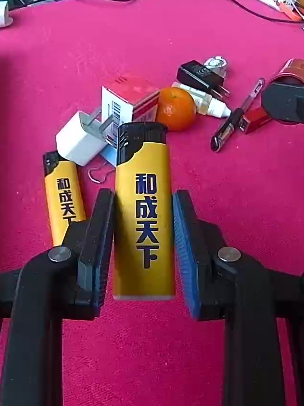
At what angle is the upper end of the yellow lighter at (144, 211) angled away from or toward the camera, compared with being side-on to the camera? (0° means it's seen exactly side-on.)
away by 17°

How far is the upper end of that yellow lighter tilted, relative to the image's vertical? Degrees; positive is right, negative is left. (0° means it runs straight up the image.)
-2

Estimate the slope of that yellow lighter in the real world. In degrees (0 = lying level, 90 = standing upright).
14°

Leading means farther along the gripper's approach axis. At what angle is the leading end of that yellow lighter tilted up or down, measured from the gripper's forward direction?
up by 43°

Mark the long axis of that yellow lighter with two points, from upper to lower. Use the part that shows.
(141, 122) and (148, 300)

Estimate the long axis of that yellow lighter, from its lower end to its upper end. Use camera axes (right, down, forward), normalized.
[-0.04, -0.96, 0.29]

